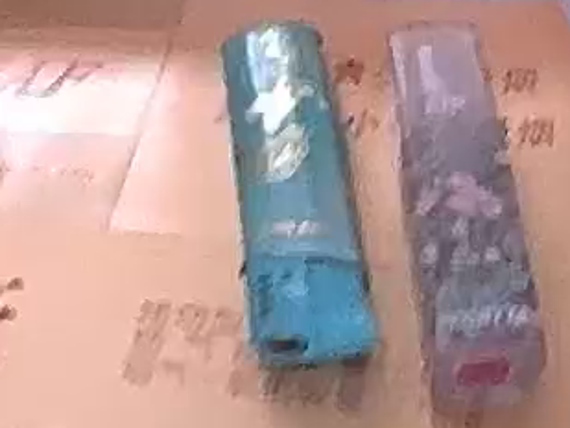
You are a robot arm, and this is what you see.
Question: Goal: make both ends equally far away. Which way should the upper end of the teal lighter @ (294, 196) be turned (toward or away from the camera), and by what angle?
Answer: Turn it toward the camera by 41°.

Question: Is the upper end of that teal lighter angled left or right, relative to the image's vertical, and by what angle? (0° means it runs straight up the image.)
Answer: Left by 6°.

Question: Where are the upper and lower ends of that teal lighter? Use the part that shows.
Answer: (274, 21) and (312, 371)

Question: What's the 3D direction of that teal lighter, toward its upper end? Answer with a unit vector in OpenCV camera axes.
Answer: x=-0.07, y=-0.77, z=0.63

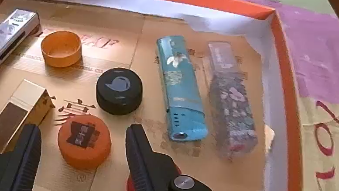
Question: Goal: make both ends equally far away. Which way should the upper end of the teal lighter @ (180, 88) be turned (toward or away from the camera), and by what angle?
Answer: Turn it toward the camera by 38°.

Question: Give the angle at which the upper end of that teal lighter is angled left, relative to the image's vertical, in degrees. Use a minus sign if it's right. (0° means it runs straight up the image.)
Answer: 11

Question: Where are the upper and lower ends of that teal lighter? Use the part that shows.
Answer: (169, 35) and (189, 142)

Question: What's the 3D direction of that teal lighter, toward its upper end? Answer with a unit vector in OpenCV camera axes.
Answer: x=-0.13, y=-0.80, z=0.58

